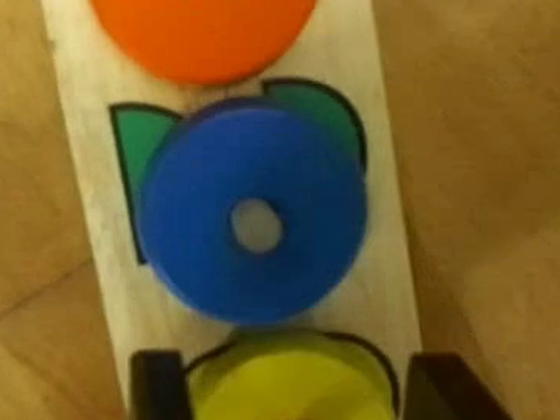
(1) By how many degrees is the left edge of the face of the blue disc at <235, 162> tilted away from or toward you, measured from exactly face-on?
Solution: Toward by 3°
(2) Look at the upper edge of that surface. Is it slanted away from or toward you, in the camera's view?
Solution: Toward
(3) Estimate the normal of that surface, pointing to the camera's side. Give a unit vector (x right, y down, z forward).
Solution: (0.09, 0.20, -0.98)
